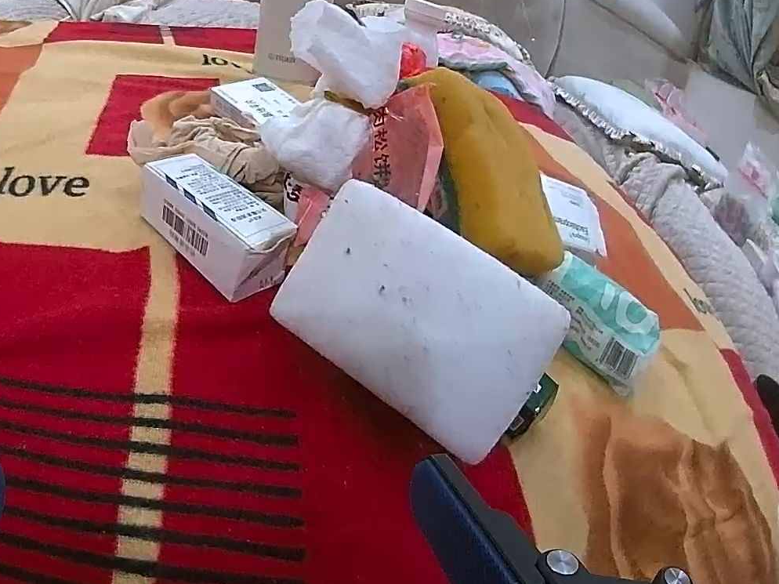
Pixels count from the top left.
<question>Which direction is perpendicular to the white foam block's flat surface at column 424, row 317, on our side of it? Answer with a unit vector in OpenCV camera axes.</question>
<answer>(-0.11, -0.14, -0.98)</answer>
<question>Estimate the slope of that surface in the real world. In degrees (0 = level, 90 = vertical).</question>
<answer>49°</answer>
